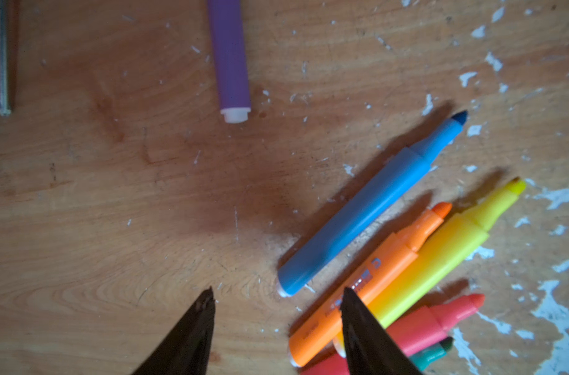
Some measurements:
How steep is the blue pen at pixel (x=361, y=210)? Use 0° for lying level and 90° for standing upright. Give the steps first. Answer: Ends: right (x=467, y=111); left (x=277, y=290)
Axis, left to right (right, down, forward): [0.66, -0.70, -0.28]
Up: [-0.10, 0.27, -0.96]
Result: 1 deg.
